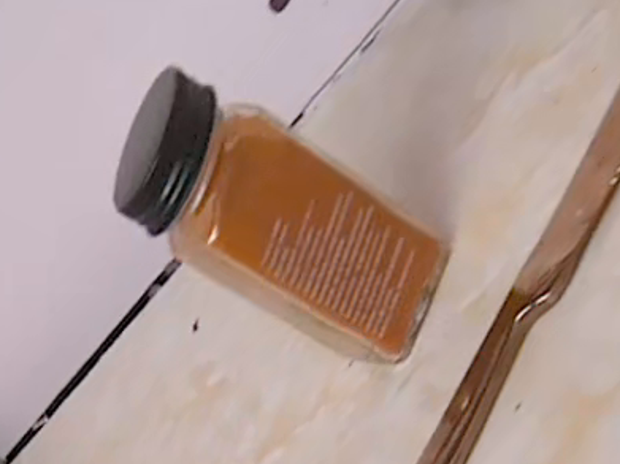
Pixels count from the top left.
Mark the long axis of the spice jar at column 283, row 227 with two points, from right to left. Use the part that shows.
column 426, row 318 and column 131, row 129
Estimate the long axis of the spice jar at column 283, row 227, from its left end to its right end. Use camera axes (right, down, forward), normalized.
x=0.83, y=0.46, z=0.32
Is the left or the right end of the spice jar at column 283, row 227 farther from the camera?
Right.
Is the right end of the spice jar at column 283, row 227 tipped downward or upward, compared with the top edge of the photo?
Down.
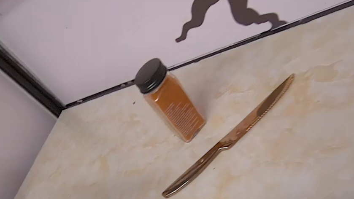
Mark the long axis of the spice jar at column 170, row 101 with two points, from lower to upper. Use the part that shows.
column 196, row 135 and column 142, row 65
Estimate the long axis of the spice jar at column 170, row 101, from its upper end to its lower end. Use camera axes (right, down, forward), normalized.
x=0.58, y=0.69, z=0.43
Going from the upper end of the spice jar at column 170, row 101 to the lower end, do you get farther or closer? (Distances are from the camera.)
Farther.
